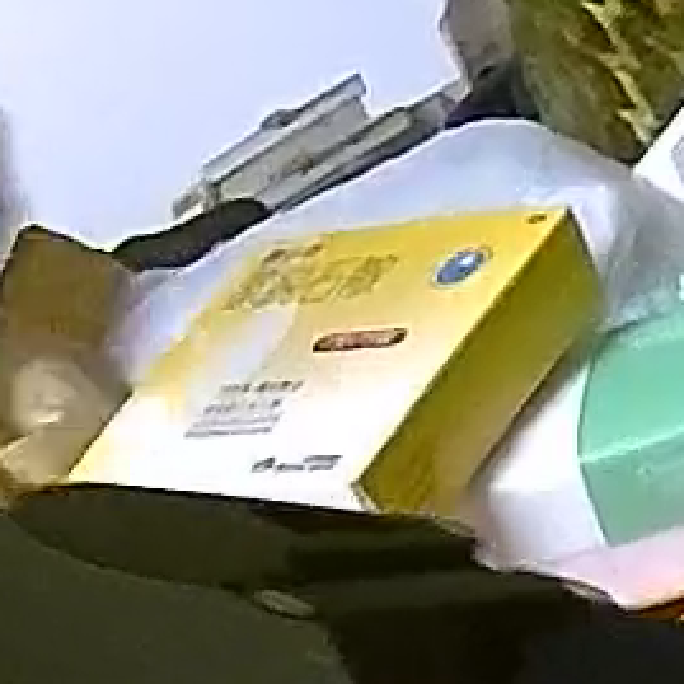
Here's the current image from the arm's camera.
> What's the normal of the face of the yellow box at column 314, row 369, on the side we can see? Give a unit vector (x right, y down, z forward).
[-0.45, -0.78, -0.44]
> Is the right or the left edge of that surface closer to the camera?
the right edge
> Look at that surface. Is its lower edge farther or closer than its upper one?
closer
